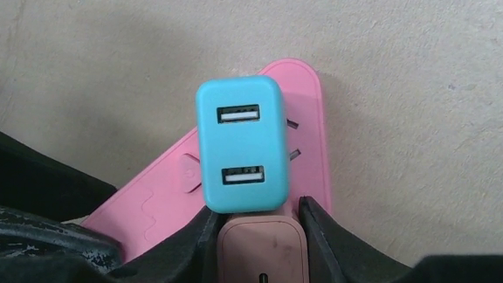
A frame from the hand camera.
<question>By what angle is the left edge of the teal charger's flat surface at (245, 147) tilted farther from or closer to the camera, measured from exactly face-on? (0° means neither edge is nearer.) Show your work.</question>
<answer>Normal (right, down, forward): (-0.12, 0.05, -0.99)
Result: 8 degrees farther</answer>
